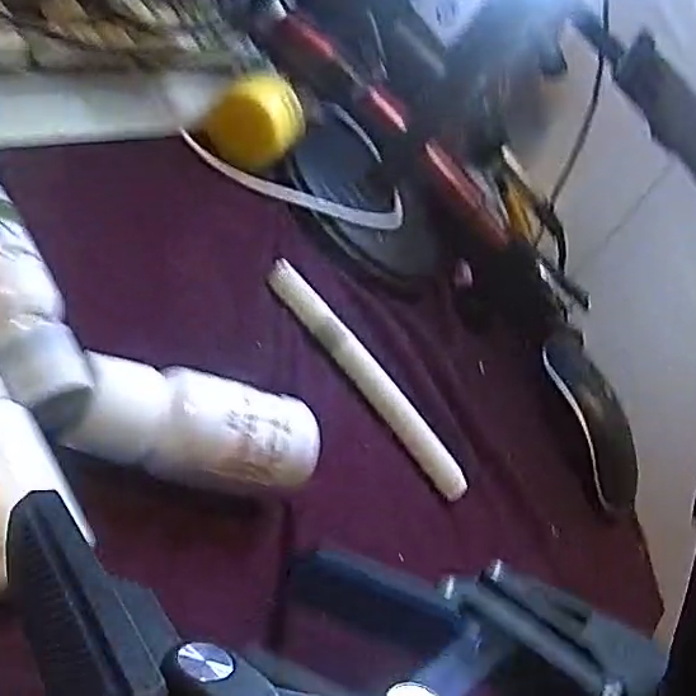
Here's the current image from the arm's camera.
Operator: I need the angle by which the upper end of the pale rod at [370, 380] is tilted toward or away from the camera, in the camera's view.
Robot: toward by 10°
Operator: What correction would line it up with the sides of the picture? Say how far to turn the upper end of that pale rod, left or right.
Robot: turn it right by 39°
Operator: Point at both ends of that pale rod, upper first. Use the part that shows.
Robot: [271, 266] and [460, 499]
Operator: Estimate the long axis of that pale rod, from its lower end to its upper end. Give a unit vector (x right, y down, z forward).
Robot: [-0.68, -0.72, -0.12]
